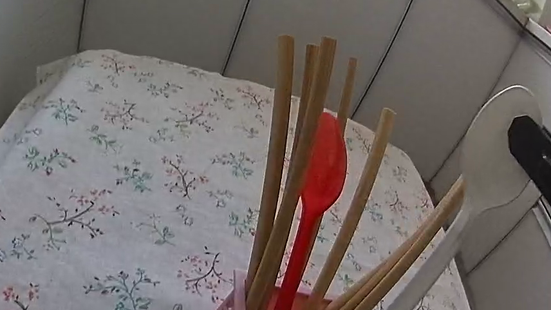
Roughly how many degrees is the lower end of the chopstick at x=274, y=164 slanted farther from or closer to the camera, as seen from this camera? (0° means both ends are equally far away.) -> Farther from the camera by 5 degrees
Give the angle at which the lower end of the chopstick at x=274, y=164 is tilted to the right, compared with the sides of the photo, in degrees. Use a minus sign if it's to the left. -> -8
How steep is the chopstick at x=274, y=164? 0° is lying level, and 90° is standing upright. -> 55 degrees
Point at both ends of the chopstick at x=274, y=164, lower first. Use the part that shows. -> x=249, y=292 and x=286, y=35
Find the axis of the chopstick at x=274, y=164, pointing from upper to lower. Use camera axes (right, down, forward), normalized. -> x=-0.16, y=0.99, z=0.05
